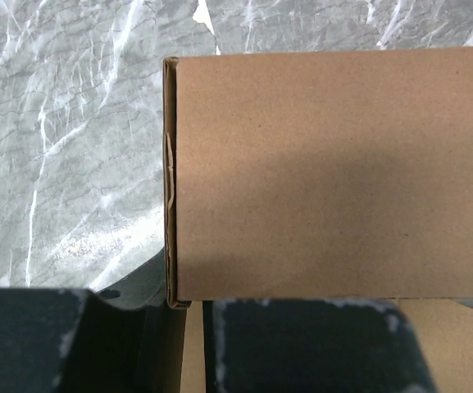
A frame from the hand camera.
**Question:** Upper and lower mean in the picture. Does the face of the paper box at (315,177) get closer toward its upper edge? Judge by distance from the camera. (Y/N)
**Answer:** N

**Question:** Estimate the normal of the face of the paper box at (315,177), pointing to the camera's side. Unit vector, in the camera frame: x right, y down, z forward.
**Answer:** x=0.03, y=-0.14, z=-0.99

